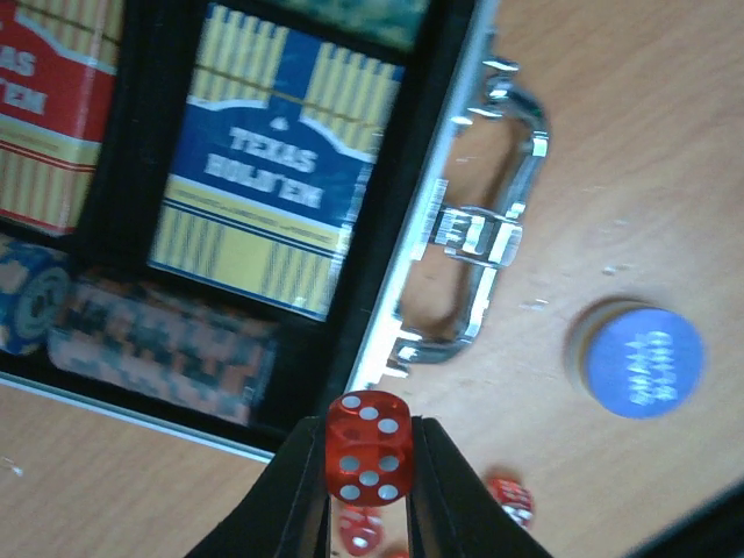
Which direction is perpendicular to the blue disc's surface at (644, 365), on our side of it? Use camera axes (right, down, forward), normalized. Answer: (-0.02, 0.18, -0.98)
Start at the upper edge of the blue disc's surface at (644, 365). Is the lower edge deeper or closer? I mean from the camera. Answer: deeper
